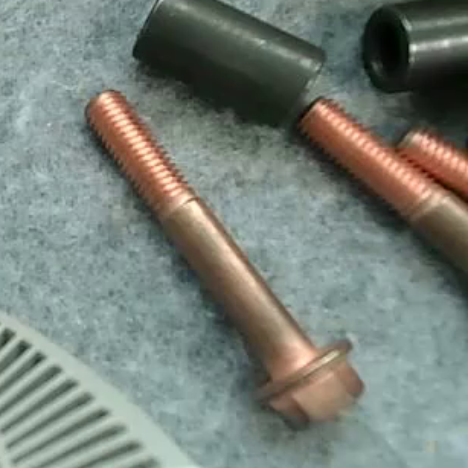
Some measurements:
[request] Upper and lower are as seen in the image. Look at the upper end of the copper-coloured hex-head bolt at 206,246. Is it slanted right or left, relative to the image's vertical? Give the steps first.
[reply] Ends: upper 95,96; lower 333,417
Result: Left.
